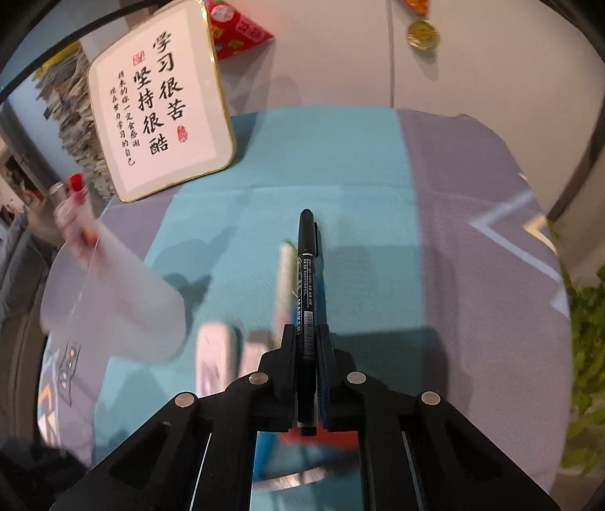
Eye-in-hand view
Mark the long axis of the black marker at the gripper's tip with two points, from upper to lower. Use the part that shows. (306,209) and (305,435)
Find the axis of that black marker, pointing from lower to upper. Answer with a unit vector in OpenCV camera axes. (0.01, -0.79, 0.62)
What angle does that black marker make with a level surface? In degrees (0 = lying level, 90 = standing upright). 6 deg.
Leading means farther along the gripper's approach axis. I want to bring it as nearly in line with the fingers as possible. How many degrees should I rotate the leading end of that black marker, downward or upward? Turn it 40 deg downward.
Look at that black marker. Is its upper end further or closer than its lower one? Further.
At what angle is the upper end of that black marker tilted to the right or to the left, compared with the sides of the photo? 0 deg.
